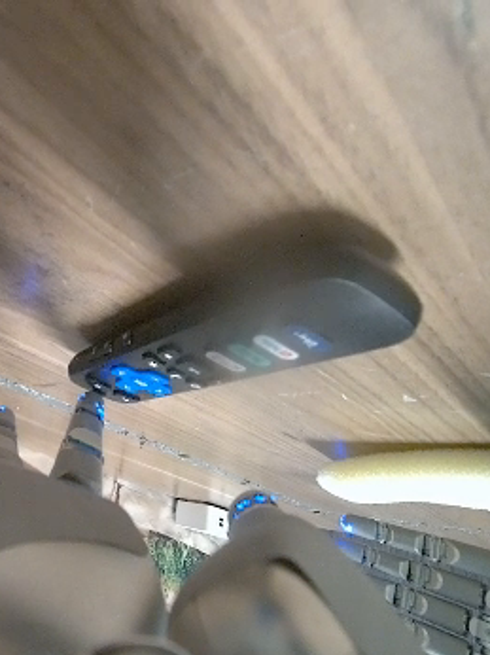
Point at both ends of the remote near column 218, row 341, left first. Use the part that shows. column 72, row 385 and column 413, row 281
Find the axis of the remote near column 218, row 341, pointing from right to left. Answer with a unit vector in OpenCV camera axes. [-0.79, 0.25, 0.57]
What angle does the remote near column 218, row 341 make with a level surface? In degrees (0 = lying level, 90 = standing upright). 0°
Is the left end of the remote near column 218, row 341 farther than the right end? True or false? True
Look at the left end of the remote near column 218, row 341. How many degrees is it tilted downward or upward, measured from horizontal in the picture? 17° down
